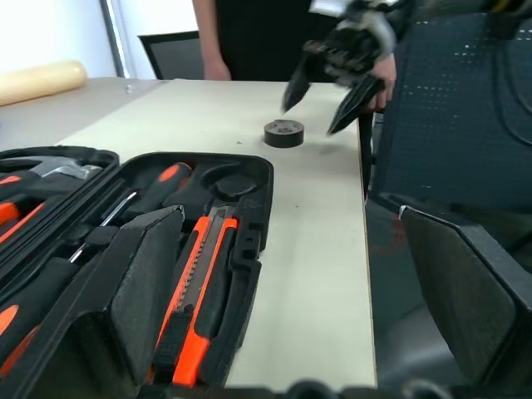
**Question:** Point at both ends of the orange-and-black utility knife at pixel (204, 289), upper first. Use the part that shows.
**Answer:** (219, 204) and (188, 386)

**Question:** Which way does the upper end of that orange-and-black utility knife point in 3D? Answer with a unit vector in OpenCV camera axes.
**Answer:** [-0.03, -0.54, 0.84]

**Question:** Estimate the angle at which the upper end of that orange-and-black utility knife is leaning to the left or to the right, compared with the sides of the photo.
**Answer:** right by 9 deg

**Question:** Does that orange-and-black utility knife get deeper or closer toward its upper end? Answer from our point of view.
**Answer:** deeper

